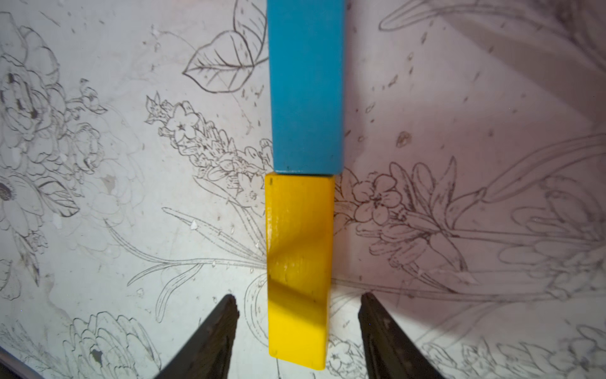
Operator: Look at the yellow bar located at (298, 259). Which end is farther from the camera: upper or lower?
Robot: The lower end
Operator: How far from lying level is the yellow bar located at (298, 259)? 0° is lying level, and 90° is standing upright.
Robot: 1°
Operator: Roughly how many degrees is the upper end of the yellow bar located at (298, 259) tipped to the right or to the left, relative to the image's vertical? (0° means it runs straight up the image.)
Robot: 2° to the right
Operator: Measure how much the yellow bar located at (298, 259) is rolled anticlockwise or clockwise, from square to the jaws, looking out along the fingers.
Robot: 2° clockwise
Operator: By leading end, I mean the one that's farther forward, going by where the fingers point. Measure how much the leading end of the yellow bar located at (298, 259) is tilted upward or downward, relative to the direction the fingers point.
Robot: 74° upward
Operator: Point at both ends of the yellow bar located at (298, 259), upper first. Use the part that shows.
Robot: (301, 173) and (294, 368)
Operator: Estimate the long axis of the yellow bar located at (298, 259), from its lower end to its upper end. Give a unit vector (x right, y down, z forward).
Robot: x=0.04, y=-0.98, z=-0.20
